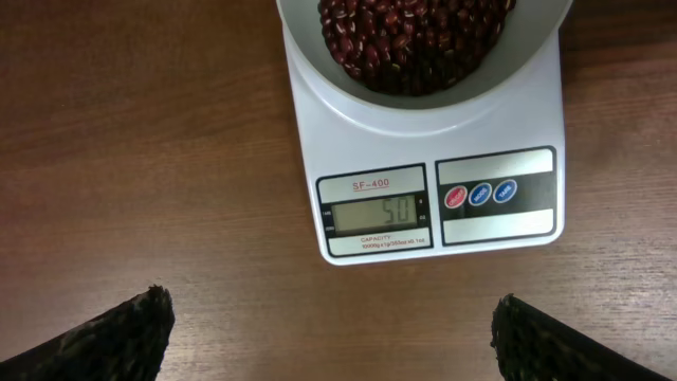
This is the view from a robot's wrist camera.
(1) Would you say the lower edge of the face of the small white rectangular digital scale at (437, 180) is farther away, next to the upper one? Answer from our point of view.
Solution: Yes.
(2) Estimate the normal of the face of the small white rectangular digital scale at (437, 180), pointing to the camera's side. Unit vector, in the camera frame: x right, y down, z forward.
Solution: x=-0.11, y=0.25, z=-0.96
